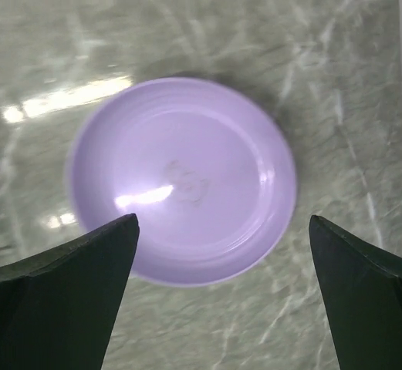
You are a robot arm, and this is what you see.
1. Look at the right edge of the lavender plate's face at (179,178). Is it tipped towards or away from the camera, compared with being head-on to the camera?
towards
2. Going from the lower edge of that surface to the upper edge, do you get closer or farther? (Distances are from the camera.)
closer
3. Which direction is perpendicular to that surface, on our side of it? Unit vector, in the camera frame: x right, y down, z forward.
x=-0.09, y=0.41, z=-0.91
